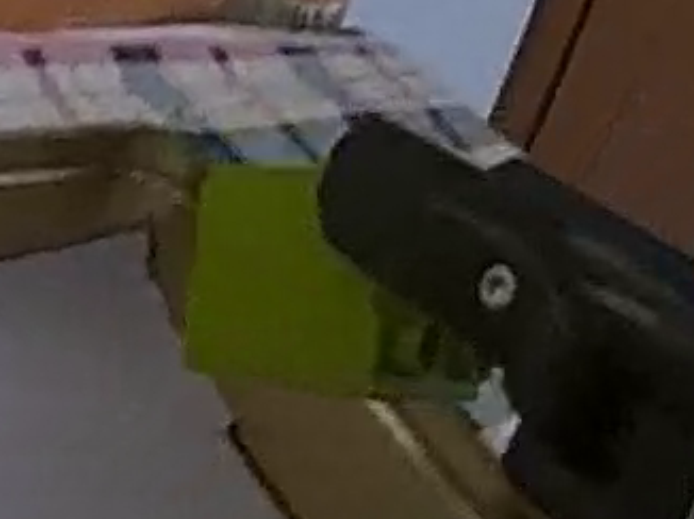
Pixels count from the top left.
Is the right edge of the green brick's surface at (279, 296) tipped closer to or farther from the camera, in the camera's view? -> closer
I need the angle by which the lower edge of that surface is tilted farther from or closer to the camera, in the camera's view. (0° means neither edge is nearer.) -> farther by 2°
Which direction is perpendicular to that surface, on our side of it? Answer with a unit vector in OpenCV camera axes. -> x=-0.53, y=0.01, z=-0.85
